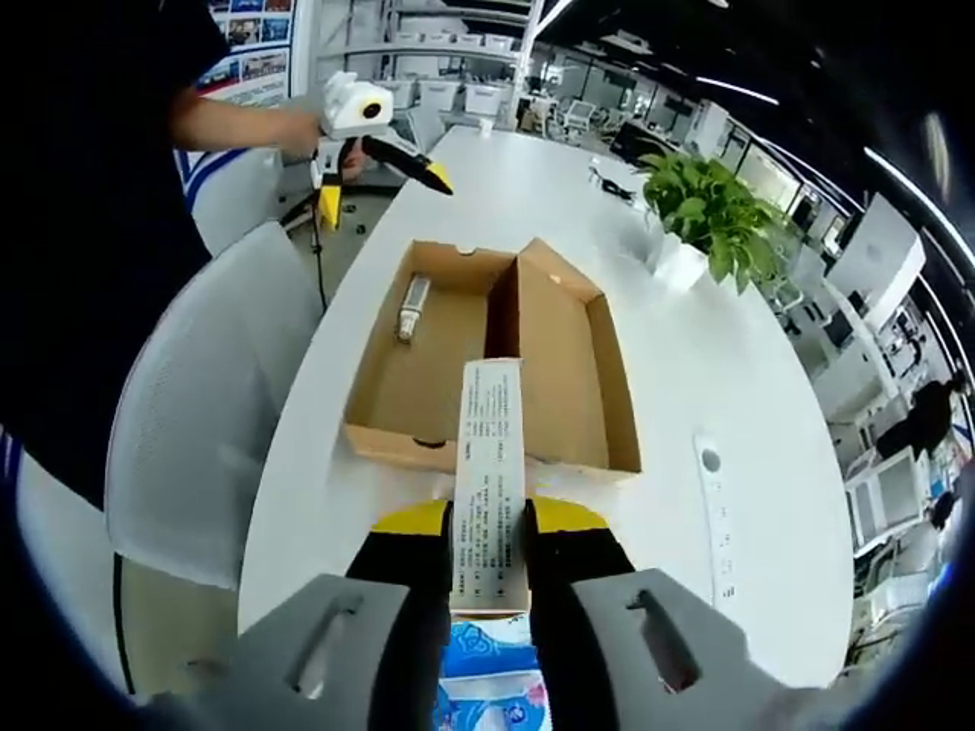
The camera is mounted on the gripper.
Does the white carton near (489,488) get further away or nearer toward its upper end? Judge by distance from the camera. Further away
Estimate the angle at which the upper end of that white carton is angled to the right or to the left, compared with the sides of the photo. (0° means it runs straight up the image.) 2° to the right
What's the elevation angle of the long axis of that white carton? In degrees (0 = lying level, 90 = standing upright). 9°
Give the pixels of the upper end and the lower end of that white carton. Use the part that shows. (493,358) and (485,615)
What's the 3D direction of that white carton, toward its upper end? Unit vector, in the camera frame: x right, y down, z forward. [0.03, -0.69, 0.72]
